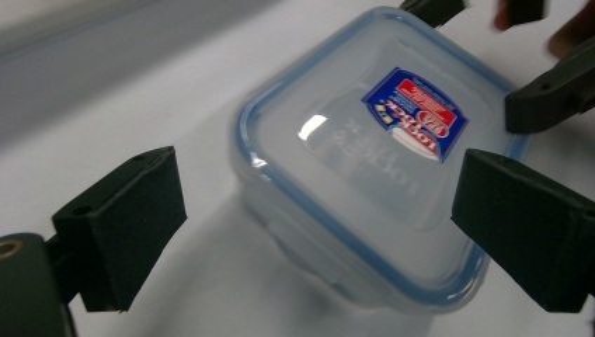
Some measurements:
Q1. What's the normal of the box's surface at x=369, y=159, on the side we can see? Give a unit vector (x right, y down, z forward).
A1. (0.23, -0.43, -0.87)

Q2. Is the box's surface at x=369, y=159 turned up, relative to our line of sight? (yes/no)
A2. yes

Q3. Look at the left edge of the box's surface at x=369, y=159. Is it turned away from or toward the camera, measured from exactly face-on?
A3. toward the camera

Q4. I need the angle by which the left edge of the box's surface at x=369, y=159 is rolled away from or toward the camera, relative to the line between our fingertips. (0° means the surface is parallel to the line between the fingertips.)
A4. toward the camera by 13°

